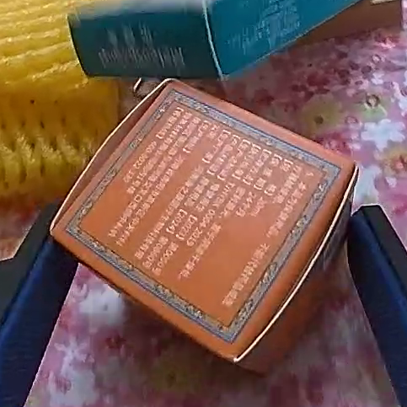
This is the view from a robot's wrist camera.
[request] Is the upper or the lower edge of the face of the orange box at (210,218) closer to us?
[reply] the lower edge
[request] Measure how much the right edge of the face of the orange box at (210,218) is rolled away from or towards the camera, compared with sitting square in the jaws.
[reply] towards the camera by 11°
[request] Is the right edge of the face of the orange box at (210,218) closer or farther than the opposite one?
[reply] closer
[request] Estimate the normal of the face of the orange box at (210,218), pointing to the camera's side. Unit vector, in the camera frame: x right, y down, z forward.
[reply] x=-0.22, y=-0.36, z=-0.91
